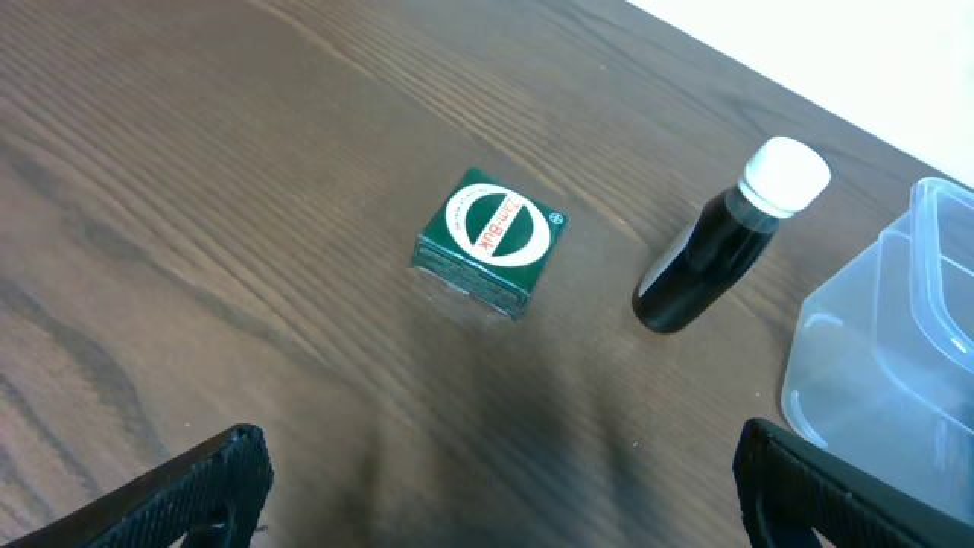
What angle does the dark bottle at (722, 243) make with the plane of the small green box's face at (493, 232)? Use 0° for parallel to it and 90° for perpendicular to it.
85 deg
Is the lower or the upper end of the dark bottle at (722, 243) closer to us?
Upper
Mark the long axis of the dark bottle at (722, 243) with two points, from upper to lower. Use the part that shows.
(812, 150) and (644, 323)
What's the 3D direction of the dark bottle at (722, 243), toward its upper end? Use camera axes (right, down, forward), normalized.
(0.29, -0.61, -0.73)
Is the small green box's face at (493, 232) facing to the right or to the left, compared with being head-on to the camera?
Right
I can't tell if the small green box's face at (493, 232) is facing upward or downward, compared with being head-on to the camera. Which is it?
Up
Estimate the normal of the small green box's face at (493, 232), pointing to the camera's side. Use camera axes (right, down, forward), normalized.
(0.25, -0.57, -0.79)
